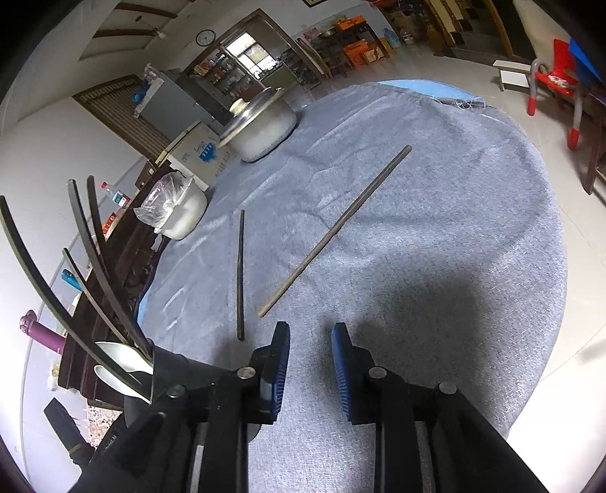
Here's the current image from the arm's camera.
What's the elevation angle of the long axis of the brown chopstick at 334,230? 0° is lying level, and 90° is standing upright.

0 degrees

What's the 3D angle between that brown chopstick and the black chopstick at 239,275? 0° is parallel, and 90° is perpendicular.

68 degrees

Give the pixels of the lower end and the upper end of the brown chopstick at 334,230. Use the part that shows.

259,316 and 410,145

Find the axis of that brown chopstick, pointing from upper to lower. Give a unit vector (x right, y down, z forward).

(-0.66, 0.75, 0.00)

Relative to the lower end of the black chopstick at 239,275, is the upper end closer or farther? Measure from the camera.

farther

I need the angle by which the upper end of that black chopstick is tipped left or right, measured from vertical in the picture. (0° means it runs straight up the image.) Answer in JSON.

{"direction": "right", "degrees": 1}

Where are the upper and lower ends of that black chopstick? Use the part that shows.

242,209 and 240,341

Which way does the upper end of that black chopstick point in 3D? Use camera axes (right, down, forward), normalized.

(-0.17, -0.65, 0.74)

